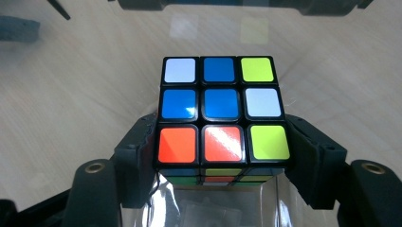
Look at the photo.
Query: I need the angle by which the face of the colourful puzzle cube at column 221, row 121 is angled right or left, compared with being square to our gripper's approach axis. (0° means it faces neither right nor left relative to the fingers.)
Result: Left by 2°
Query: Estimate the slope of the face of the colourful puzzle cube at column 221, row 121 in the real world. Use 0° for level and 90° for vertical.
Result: 12°
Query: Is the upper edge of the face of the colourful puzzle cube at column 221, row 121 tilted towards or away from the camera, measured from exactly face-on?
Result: Away from the camera
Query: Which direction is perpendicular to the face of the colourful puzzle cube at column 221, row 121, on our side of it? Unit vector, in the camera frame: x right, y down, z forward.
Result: [-0.01, -0.43, -0.90]
